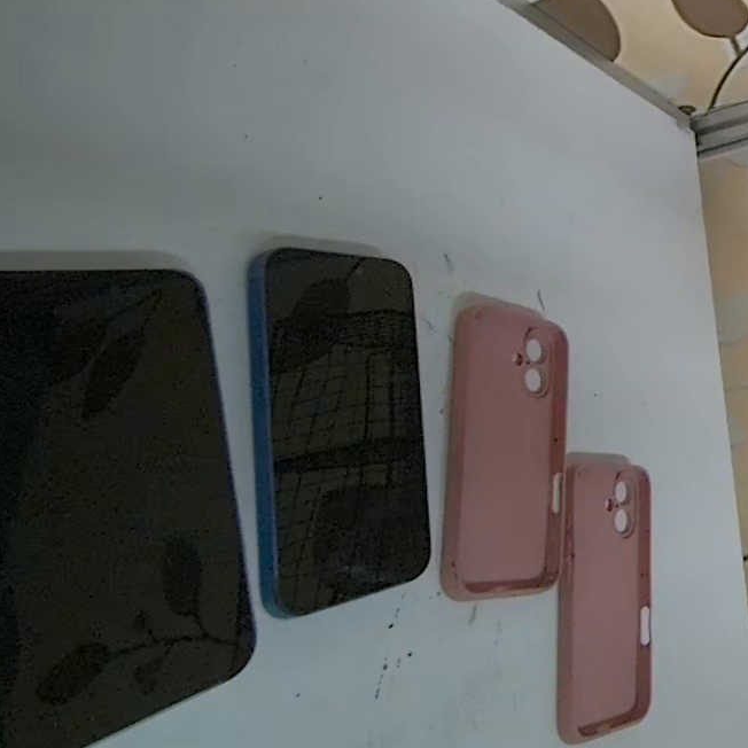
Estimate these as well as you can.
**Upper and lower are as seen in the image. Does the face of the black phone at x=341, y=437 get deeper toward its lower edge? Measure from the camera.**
No.

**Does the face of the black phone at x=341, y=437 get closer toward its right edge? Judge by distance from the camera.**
No.

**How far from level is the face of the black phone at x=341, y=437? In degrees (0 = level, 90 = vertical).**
1°.

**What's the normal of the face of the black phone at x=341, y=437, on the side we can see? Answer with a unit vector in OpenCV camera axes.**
(0.69, -0.17, -0.70)

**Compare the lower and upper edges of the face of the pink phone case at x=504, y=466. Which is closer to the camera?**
Lower.

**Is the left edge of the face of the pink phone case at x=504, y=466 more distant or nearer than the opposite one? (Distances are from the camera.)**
Nearer.

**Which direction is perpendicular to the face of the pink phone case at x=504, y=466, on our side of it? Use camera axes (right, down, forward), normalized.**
(0.69, -0.18, -0.70)

